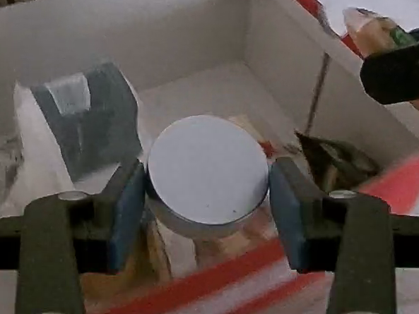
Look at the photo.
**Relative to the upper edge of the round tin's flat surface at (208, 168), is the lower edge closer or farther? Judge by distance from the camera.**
Closer.

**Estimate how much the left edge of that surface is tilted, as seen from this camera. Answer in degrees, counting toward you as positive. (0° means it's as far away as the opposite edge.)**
4

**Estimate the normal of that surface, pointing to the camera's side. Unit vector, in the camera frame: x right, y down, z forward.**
x=0.07, y=-0.49, z=-0.87

